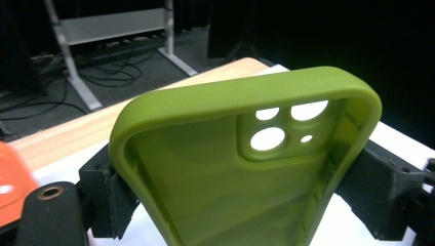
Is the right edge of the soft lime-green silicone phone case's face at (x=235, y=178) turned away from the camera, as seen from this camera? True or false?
true

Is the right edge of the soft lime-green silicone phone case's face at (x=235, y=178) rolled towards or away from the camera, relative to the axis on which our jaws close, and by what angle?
9 degrees away from the camera

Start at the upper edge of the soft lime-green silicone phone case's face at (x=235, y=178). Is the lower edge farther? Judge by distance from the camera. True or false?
true

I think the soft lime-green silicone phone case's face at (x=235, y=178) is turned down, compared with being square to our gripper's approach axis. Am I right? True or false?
true

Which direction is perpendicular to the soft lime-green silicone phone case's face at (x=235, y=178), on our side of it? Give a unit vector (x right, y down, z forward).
(0.15, 0.55, -0.82)

